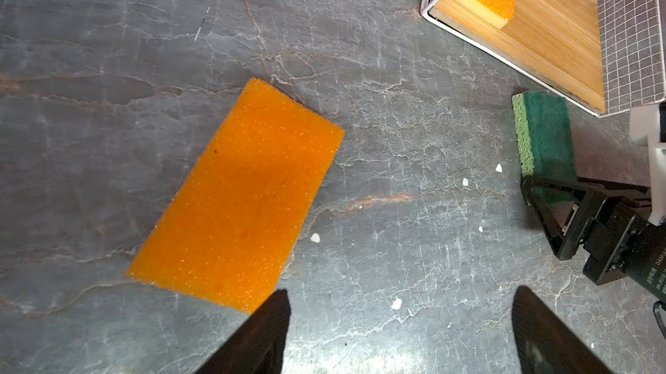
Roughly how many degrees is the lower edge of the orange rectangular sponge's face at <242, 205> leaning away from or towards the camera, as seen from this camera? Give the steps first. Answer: Normal (right, down, forward): x=0.28, y=-0.06, z=-0.96
Result: 1° towards the camera
